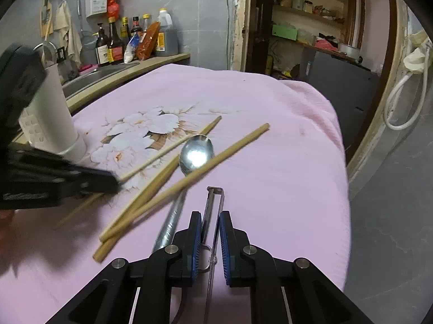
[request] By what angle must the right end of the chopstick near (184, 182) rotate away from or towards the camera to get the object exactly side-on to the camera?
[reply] turn it 27° towards the camera
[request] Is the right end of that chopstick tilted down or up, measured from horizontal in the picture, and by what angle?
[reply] 34° up
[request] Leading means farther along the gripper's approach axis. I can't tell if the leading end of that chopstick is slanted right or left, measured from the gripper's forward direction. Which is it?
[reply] right
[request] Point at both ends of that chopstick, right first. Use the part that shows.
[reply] (269, 125) and (100, 240)
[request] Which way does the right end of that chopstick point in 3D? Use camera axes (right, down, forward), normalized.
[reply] (0.71, -0.48, 0.52)
